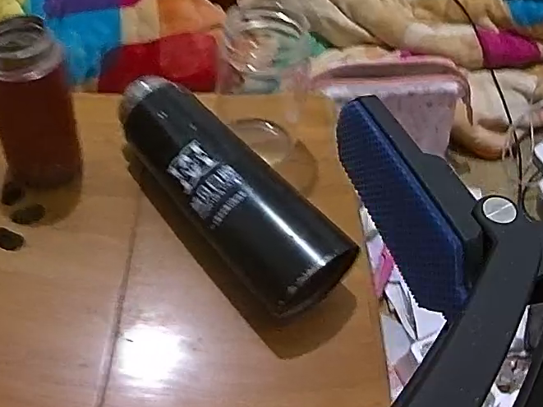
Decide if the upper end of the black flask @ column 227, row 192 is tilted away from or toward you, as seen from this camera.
Away
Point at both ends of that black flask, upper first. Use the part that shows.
column 132, row 82 and column 323, row 297
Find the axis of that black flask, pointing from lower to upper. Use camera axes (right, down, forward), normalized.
[-0.62, -0.66, 0.43]
